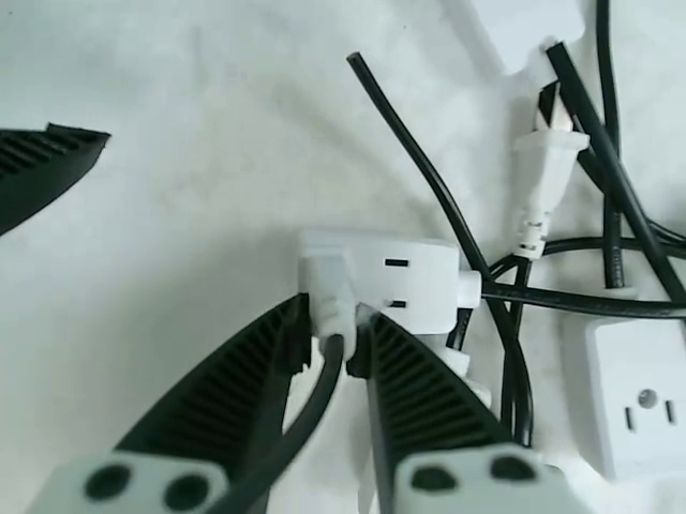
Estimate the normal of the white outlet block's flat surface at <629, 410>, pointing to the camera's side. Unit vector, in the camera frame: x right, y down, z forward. x=-0.01, y=0.03, z=-1.00
